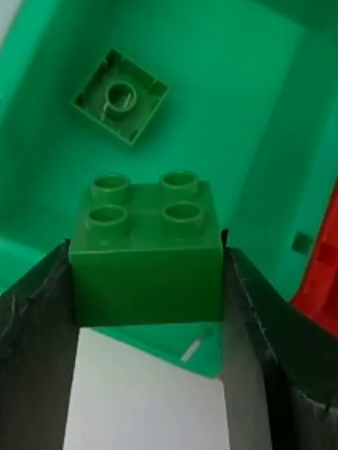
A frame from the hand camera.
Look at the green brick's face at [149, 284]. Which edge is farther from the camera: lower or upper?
The lower edge
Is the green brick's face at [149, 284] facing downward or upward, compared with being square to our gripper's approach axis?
Upward
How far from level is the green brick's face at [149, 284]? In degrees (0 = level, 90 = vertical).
32°
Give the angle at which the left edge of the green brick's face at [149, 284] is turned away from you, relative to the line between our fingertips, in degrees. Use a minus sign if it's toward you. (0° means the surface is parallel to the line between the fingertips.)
-3
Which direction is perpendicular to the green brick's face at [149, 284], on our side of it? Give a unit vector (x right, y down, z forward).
x=0.03, y=0.48, z=-0.87
